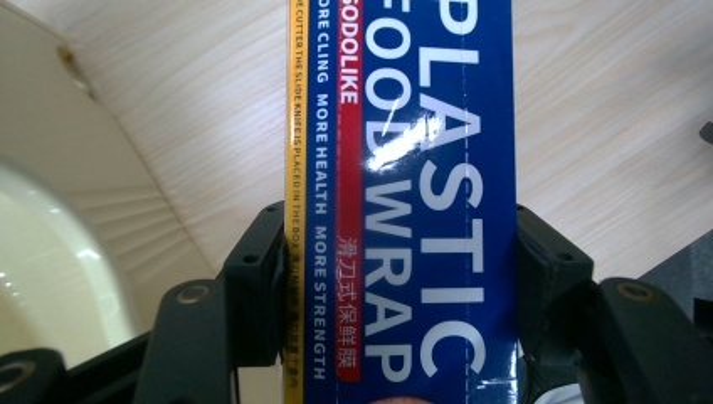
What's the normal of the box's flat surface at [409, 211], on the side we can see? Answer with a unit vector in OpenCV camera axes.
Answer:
[0.05, -0.10, -0.99]
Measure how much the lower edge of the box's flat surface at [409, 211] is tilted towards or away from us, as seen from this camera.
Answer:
4° towards us
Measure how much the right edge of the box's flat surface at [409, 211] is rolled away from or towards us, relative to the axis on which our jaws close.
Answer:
3° away from us
